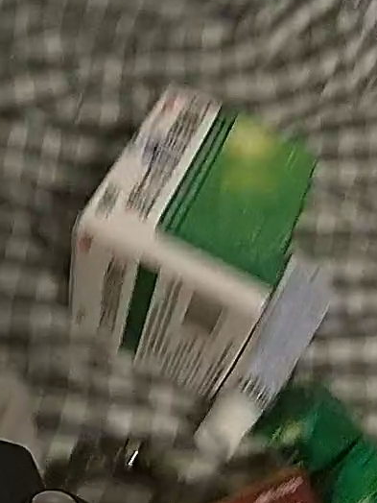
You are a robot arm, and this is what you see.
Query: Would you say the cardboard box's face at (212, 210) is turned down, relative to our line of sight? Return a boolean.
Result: False
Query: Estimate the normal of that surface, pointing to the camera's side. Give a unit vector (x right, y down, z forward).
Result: x=0.21, y=-0.58, z=-0.79
